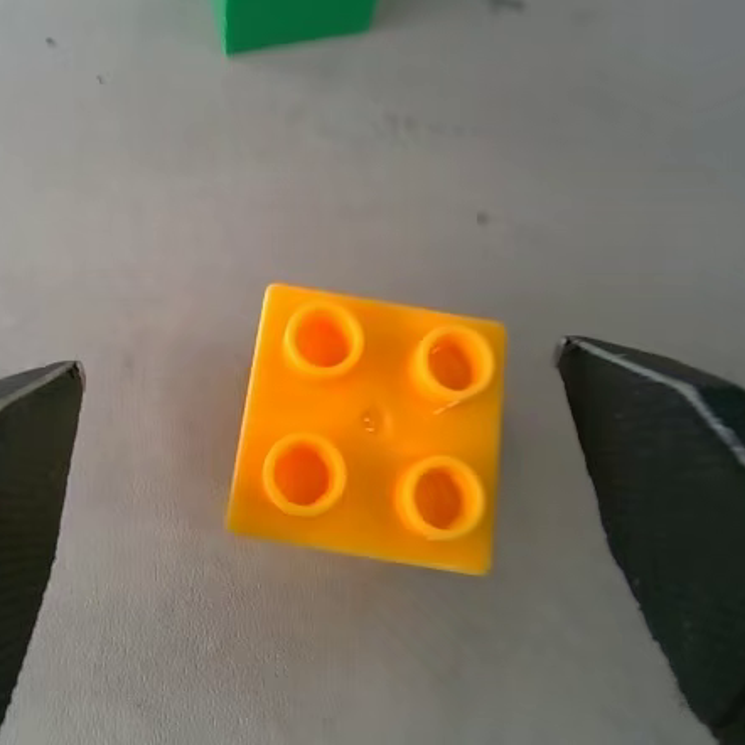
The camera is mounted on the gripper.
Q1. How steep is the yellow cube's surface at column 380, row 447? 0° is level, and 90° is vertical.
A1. 2°

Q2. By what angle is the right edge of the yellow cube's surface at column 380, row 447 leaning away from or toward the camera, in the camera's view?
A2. away by 12°

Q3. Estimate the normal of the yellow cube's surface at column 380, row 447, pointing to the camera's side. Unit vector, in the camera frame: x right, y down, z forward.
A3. (0.20, -0.24, -0.95)

